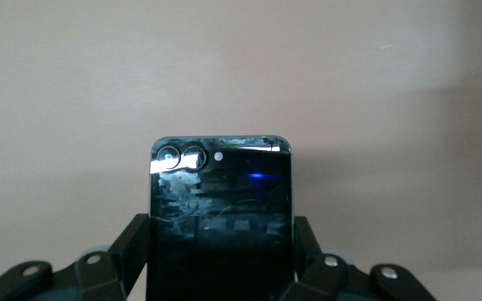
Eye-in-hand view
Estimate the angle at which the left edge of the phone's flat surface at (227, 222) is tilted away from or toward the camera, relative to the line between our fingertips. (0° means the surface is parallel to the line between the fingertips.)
Away by 1 degree.
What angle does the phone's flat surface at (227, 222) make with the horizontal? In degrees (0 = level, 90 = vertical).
9 degrees.
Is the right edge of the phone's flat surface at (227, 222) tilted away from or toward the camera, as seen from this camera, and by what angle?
Toward by 4 degrees.
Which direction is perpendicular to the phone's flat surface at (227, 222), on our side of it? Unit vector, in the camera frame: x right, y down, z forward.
[-0.02, -0.04, -1.00]
